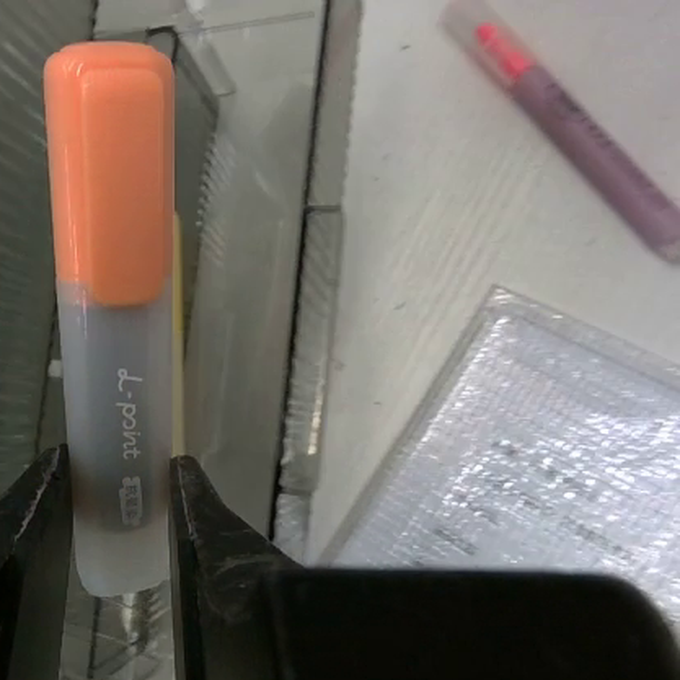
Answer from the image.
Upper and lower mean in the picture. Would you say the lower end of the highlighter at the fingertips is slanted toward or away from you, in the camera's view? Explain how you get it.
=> Ends: lower (120, 595); upper (106, 43)
Axis, upper to lower (right, down, forward): x=-0.10, y=0.95, z=0.29
Result: away from me
